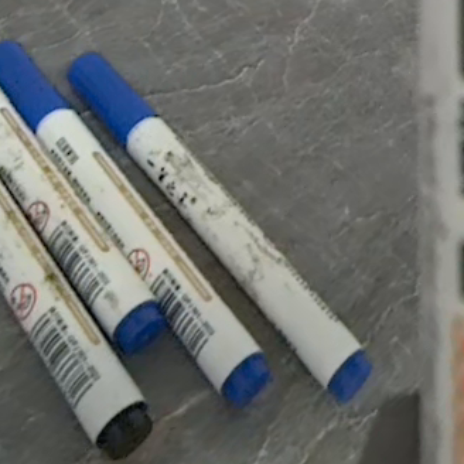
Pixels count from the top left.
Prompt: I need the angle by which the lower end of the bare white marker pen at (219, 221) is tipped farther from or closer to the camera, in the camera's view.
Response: 26° closer

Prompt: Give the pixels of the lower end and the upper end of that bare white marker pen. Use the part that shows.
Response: (361, 389) and (79, 56)

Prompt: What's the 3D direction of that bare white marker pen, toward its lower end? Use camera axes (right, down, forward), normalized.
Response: x=0.62, y=0.67, z=-0.40

